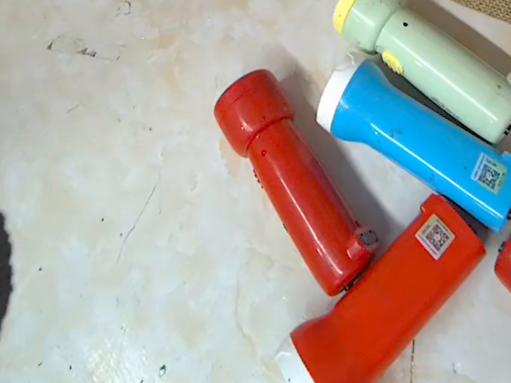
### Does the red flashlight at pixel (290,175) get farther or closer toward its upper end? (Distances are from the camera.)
farther

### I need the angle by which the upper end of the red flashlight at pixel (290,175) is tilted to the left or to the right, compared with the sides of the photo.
to the left by 30°

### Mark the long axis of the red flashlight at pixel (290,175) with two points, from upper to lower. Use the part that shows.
(235,81) and (352,281)

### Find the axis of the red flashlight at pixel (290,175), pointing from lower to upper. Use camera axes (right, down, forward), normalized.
(-0.53, -0.81, 0.25)

